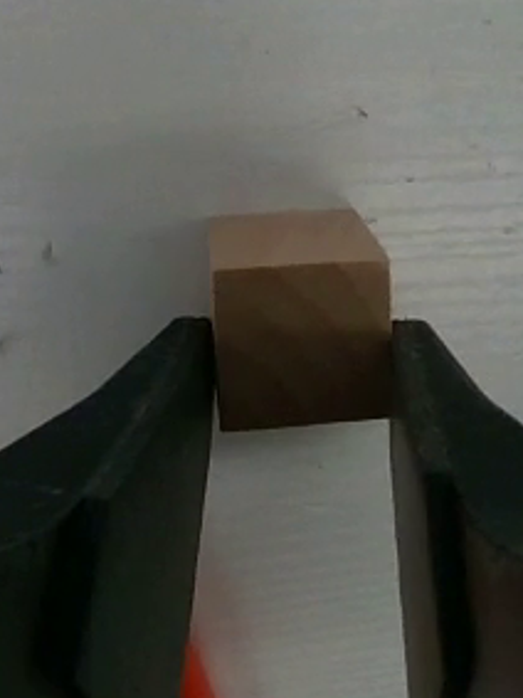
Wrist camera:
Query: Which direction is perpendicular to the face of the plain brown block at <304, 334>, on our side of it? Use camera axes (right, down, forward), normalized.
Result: x=0.08, y=0.38, z=-0.92
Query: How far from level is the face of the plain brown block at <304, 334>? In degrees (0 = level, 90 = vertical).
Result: 2°
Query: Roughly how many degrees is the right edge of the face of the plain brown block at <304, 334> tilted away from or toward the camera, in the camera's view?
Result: away by 7°
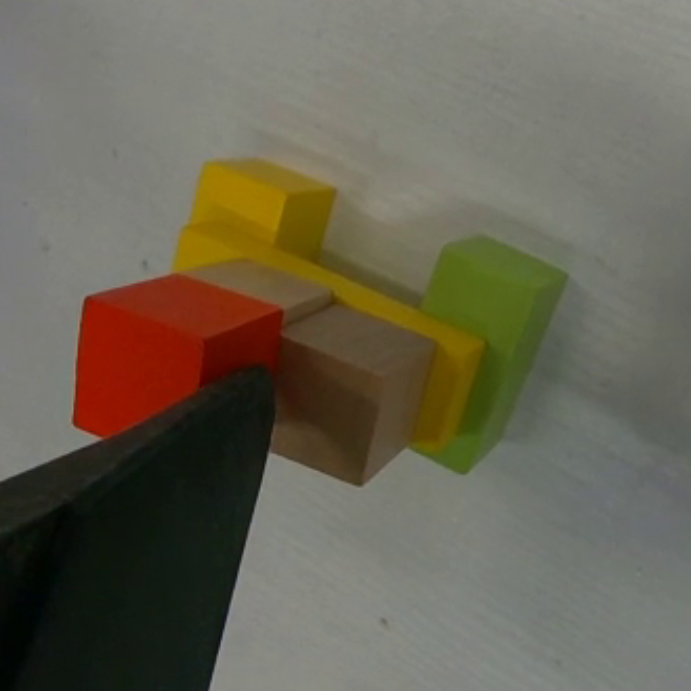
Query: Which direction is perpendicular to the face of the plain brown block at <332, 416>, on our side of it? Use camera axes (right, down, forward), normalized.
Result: x=-0.47, y=0.24, z=-0.85
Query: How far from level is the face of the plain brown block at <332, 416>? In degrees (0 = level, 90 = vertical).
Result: 1°
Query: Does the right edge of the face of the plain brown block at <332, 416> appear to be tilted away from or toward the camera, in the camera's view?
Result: toward
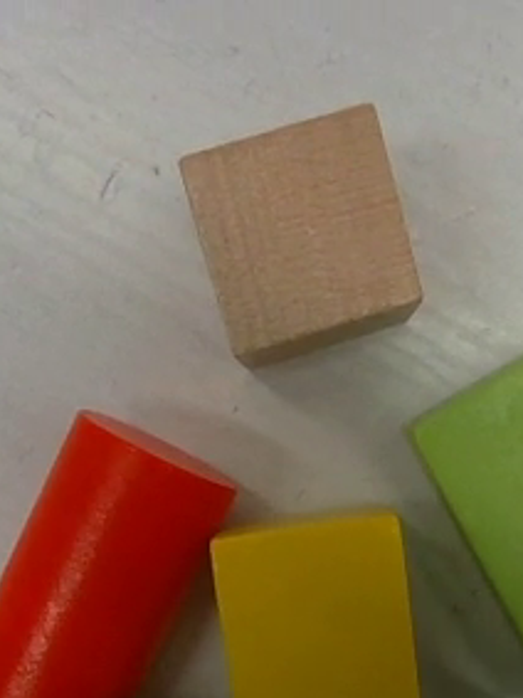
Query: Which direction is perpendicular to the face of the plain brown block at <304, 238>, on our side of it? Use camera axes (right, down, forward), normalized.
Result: x=-0.06, y=-0.09, z=-0.99
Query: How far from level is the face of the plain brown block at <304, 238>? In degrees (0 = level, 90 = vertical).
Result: 1°
